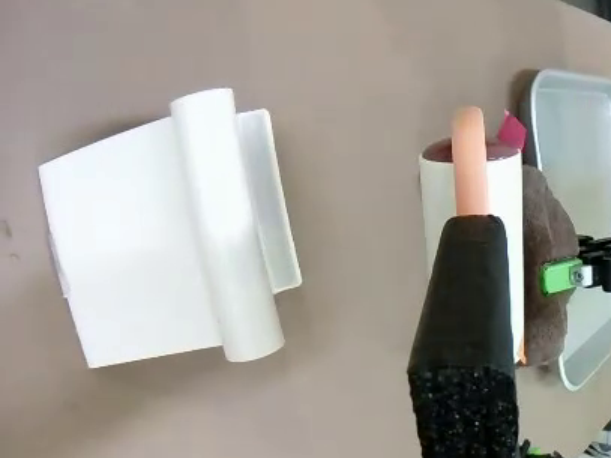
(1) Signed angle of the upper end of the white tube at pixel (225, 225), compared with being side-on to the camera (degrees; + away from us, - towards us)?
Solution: -5
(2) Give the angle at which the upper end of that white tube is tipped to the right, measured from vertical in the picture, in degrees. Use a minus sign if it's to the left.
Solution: -12
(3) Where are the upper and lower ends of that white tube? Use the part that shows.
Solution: (202, 92) and (258, 357)
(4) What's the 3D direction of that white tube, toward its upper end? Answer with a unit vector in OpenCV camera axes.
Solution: x=-0.20, y=-0.97, z=-0.11
